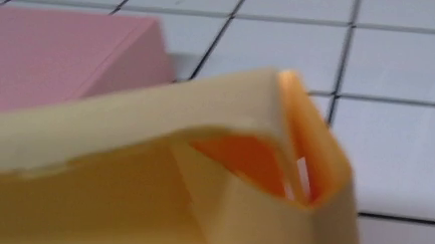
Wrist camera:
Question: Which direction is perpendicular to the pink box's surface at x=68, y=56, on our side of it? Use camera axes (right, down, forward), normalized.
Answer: x=-0.16, y=-0.80, z=-0.57

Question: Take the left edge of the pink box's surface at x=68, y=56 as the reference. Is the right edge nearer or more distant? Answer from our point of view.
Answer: Nearer

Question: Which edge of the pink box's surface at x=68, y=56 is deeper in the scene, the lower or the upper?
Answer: The upper edge

